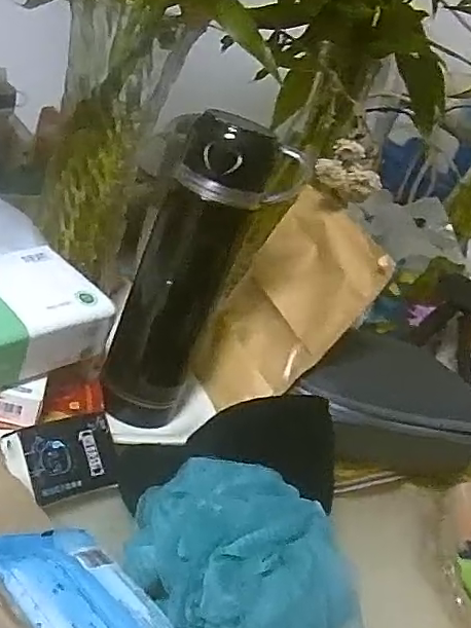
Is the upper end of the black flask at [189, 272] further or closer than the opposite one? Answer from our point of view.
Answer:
Closer
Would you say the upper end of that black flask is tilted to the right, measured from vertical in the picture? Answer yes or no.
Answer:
Yes
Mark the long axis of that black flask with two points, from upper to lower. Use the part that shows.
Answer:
[255, 123] and [122, 423]
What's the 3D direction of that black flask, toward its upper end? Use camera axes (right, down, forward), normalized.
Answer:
x=0.42, y=-0.84, z=-0.34
